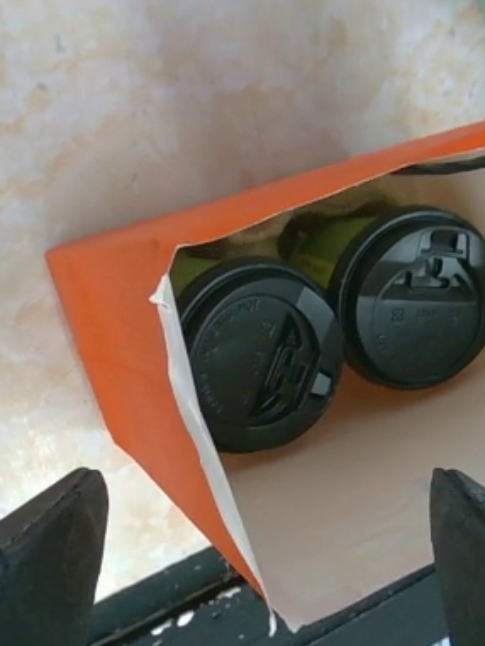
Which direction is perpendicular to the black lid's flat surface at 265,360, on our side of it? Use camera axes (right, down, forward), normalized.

x=0.37, y=0.20, z=-0.91

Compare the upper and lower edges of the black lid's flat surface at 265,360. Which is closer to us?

upper

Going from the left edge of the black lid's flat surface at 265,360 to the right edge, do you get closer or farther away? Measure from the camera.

farther away

